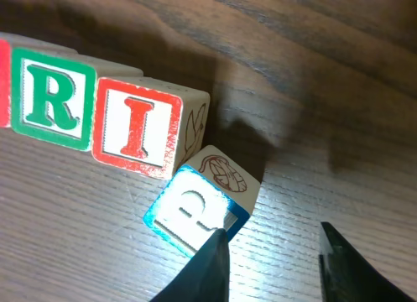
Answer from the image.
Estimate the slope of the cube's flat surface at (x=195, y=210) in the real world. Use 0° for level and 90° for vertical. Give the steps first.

Normal (right, down, forward): x=-0.29, y=0.14, z=-0.95
Up: x=-0.30, y=0.24, z=-0.92
Result: 6 degrees

